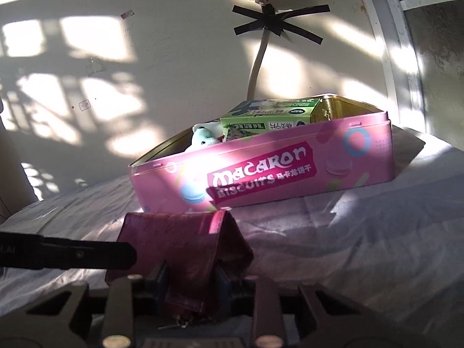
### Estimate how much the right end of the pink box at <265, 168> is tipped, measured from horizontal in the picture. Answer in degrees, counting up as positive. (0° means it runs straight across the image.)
10

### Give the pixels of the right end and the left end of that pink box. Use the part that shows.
<395, 148> and <133, 193>

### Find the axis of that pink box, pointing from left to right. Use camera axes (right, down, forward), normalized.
x=0.96, y=-0.18, z=-0.23

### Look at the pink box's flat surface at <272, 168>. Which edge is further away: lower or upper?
lower

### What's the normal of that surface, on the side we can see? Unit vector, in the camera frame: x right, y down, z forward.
x=-0.13, y=0.36, z=-0.92

